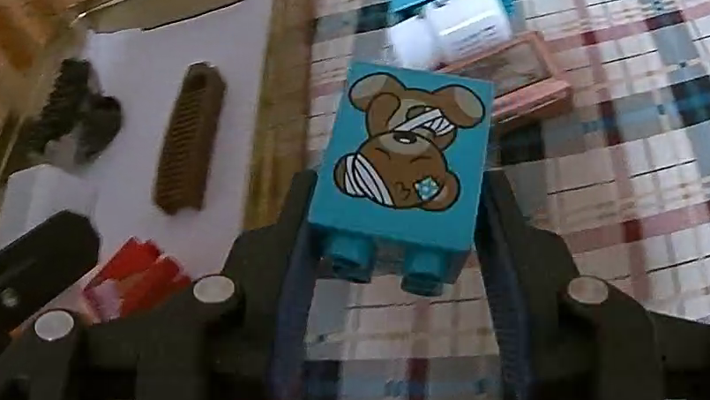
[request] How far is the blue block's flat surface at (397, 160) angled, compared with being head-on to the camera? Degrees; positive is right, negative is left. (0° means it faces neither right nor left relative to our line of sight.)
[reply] -2
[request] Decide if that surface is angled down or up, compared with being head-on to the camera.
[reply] Up
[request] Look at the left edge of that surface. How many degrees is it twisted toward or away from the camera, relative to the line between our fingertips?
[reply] Away by 2 degrees
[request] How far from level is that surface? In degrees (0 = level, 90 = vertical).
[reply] 22 degrees
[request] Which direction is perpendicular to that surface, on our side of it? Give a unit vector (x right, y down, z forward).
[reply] (-0.10, -0.35, -0.93)
